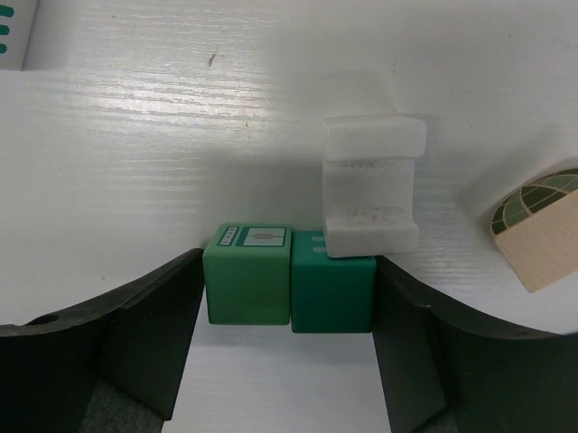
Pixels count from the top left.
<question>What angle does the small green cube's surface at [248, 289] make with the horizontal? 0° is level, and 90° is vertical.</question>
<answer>3°.</answer>
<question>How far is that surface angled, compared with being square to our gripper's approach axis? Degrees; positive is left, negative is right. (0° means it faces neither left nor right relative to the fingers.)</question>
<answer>-3</answer>
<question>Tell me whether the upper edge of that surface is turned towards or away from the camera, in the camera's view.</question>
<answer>Towards.</answer>
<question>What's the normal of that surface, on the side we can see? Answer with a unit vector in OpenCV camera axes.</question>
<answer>[0.01, 0.30, -0.95]</answer>
